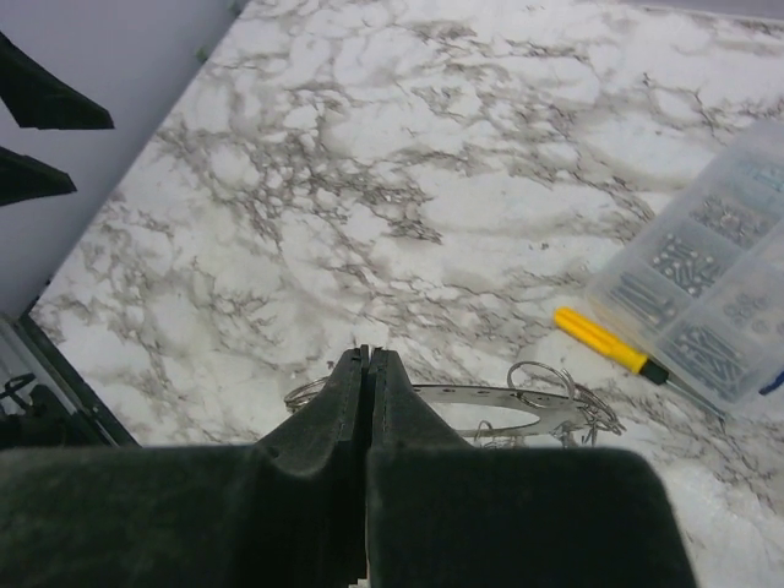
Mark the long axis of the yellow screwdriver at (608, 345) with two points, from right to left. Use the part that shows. (667, 380) and (554, 312)
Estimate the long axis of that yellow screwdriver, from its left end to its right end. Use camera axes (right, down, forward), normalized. [0.71, 0.50, -0.50]
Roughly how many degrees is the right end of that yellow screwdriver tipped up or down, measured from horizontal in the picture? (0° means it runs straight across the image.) Down by 31°.
